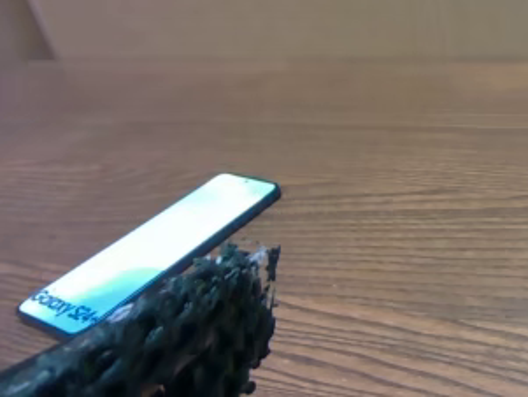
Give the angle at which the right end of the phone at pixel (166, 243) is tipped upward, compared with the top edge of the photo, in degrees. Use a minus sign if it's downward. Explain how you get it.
Ends: right (268, 174); left (34, 332)
Result: 34
